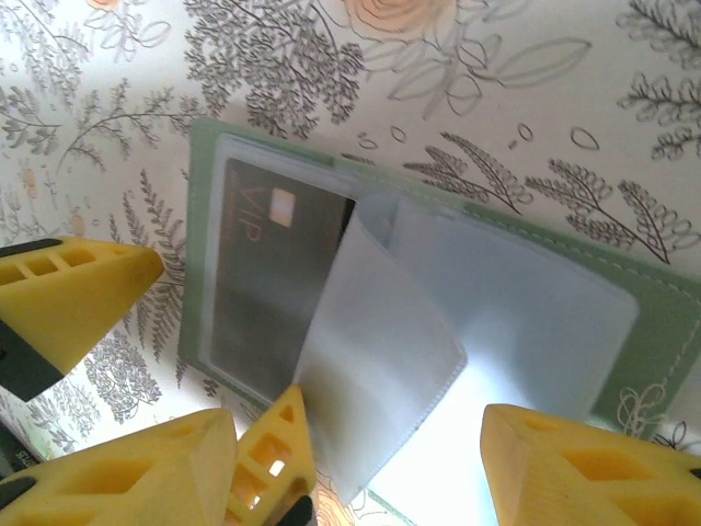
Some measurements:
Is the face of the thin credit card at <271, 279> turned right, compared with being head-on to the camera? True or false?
False.
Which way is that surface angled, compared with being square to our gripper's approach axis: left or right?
Left.
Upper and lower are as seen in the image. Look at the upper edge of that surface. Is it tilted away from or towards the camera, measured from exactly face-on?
Towards.
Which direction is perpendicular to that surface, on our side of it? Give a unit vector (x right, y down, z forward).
(-0.55, 0.24, -0.80)
